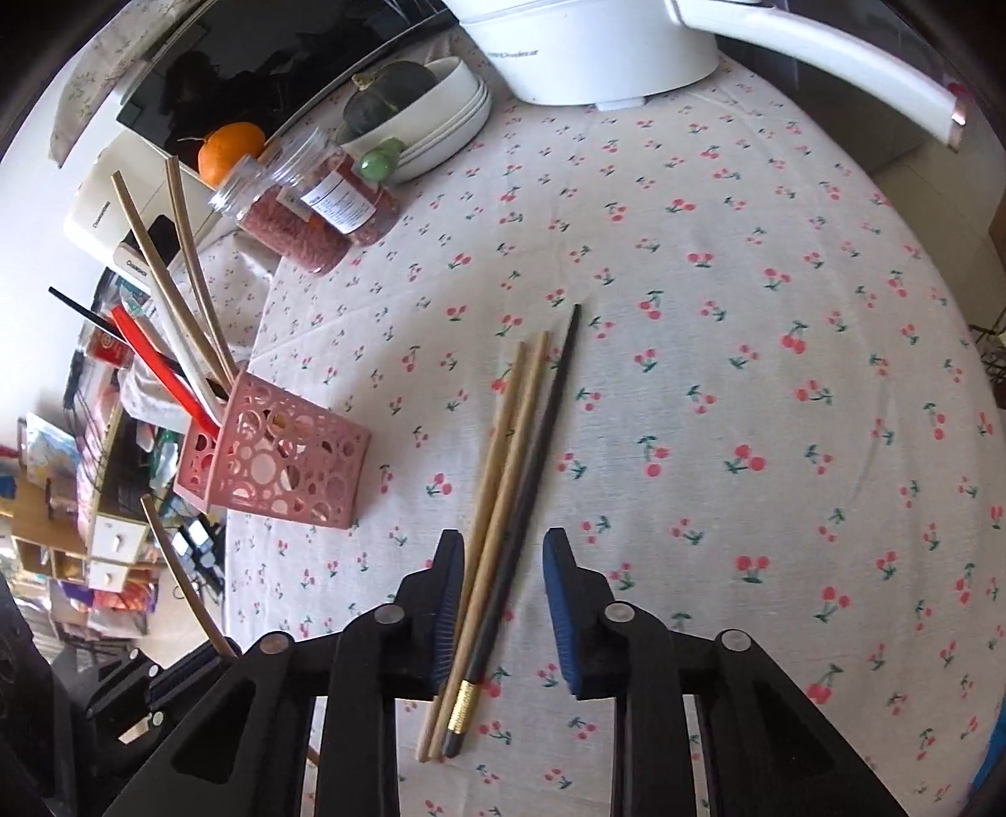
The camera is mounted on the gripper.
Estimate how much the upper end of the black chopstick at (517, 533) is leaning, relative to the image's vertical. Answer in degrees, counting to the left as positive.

-16

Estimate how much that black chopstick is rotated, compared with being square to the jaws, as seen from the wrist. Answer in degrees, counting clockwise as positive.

18

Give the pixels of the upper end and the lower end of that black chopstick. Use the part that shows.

(579, 304) and (446, 756)

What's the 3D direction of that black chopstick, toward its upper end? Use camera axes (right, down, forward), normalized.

(0.28, -0.93, 0.25)

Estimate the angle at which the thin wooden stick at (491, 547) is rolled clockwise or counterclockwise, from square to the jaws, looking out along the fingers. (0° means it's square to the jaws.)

16° CW.

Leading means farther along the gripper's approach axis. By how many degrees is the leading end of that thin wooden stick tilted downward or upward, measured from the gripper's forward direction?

64° up.

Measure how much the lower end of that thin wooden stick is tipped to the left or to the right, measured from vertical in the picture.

15° left.

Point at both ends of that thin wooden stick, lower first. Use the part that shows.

(433, 759) and (546, 332)

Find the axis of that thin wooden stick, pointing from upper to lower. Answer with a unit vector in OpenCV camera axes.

(-0.25, 0.93, -0.26)

